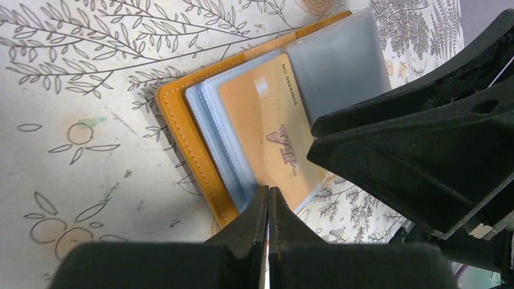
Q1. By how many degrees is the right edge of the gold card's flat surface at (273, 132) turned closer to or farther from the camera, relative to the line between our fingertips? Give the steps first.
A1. Normal (right, down, forward): x=0.64, y=0.01, z=-0.77
Line between the fingertips: x=1.00, y=0.00, z=-0.06
Result: 43 degrees farther

